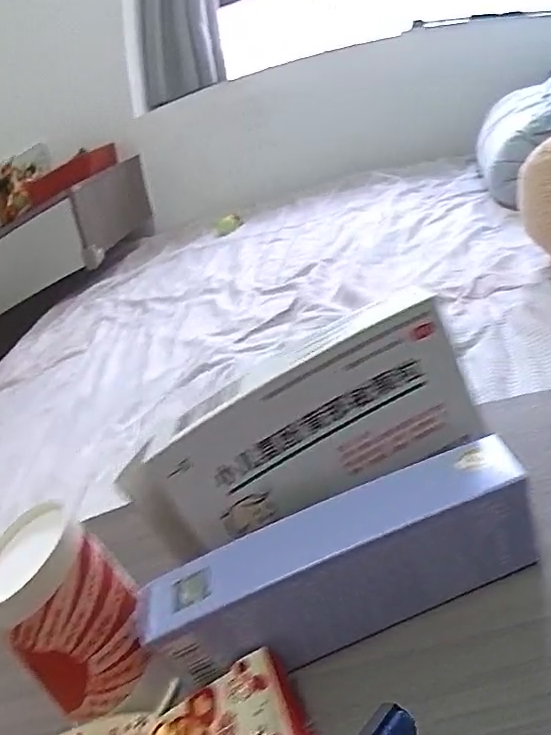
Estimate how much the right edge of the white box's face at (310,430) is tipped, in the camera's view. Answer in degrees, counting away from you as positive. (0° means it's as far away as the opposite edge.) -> 4
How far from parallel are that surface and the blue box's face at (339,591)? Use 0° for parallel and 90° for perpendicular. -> 5°
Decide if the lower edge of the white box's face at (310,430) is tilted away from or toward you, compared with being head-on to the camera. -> away
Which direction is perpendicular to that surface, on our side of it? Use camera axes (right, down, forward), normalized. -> x=0.01, y=0.27, z=-0.96
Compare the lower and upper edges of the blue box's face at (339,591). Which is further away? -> lower
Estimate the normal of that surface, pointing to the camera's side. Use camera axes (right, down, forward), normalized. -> x=0.05, y=0.35, z=-0.94
